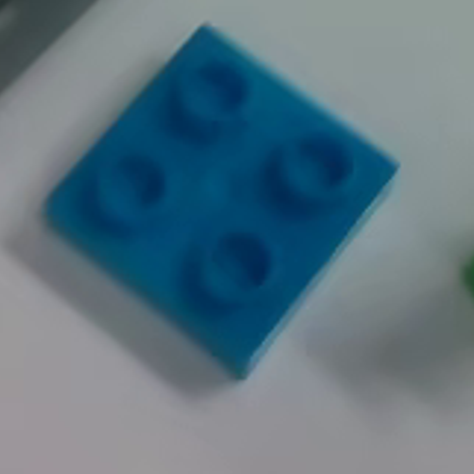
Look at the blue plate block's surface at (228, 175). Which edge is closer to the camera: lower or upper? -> Lower
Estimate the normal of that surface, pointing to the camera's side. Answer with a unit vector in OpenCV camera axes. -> [0.06, -0.31, -0.95]
